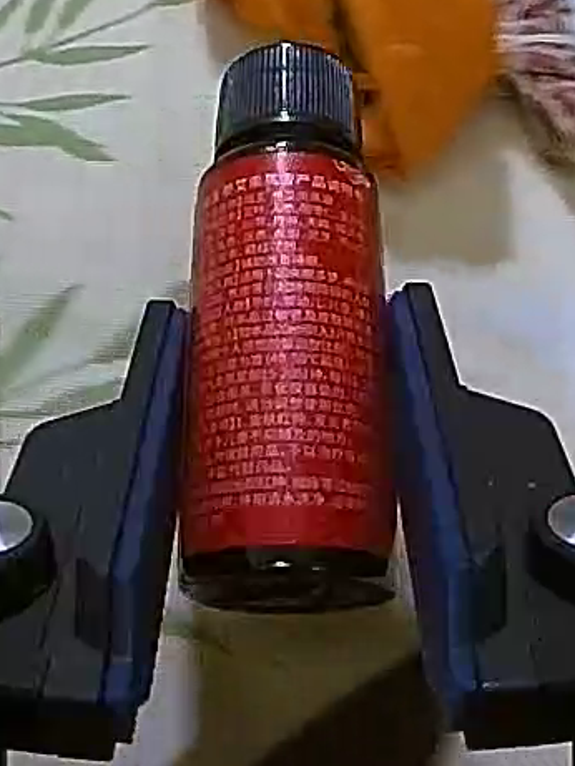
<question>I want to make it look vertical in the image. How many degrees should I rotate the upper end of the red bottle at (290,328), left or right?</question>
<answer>Turn it left by 1°</answer>
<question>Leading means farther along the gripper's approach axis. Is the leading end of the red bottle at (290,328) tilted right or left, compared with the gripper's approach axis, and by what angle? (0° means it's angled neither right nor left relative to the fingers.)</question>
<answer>Right by 2°</answer>
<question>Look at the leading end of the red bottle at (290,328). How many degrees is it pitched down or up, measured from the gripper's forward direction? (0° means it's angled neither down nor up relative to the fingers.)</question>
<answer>Up by 35°</answer>
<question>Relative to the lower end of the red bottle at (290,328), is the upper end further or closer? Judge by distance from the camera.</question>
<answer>Further</answer>
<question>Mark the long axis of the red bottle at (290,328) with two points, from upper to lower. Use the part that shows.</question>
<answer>(296,42) and (283,611)</answer>
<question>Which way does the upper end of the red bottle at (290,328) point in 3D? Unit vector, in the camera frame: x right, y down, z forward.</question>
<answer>(0.02, -0.92, 0.38)</answer>
